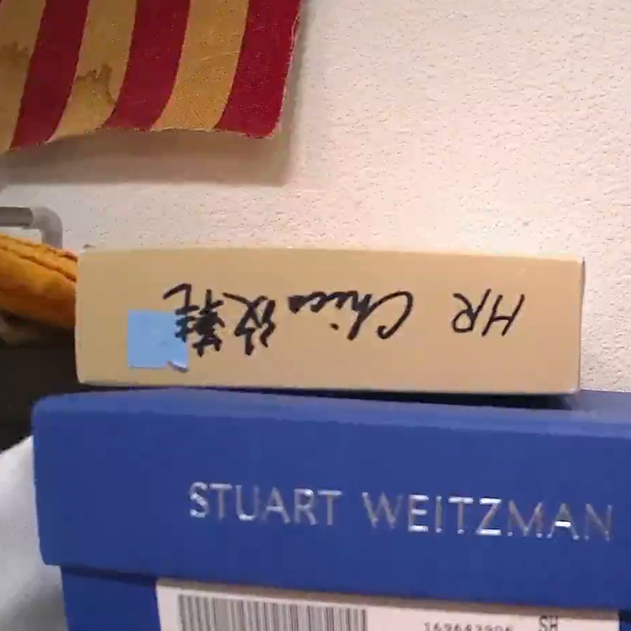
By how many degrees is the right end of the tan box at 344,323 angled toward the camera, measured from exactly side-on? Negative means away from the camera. 18
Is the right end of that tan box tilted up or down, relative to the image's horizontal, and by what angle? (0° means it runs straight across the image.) down by 2 deg
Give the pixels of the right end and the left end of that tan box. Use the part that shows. 581,336 and 75,318
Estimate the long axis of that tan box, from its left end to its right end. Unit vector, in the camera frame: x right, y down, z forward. (0.95, 0.02, -0.31)
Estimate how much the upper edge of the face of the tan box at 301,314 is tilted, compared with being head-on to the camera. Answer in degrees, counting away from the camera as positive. 0
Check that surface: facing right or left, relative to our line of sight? left
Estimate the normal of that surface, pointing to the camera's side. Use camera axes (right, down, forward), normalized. (-0.32, -0.01, -0.95)
